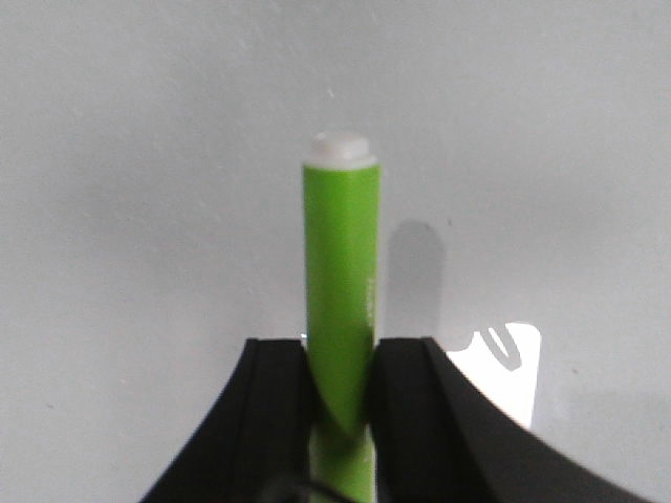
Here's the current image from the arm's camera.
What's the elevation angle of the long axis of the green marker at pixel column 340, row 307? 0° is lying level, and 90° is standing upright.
8 deg
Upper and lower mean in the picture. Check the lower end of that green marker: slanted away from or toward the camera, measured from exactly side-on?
Away
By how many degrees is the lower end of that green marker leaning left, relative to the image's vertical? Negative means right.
0
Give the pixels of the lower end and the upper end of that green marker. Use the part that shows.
column 340, row 502 and column 341, row 132
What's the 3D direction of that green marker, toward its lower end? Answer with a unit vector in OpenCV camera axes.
(0.00, 0.94, 0.35)
